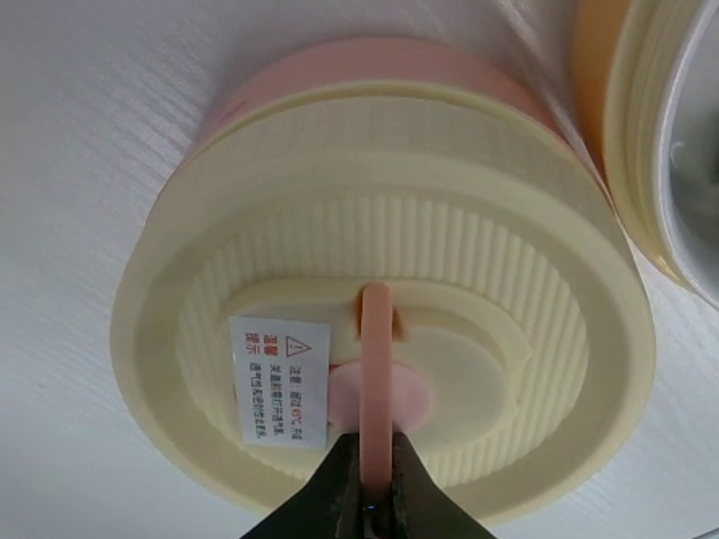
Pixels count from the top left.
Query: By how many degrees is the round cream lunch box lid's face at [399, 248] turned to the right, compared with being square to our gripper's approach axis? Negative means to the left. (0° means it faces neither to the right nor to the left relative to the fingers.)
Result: -1
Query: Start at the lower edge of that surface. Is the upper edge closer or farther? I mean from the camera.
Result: closer
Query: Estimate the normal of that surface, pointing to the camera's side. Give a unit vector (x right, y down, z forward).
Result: x=-0.04, y=0.59, z=-0.81
